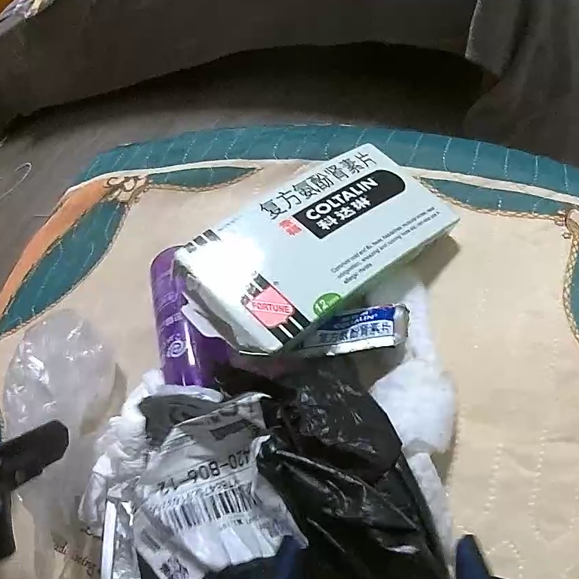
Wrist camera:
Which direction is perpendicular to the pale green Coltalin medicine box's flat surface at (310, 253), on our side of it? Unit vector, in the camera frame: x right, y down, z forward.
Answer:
[0.02, -0.56, -0.83]
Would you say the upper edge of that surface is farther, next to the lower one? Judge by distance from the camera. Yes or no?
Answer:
yes
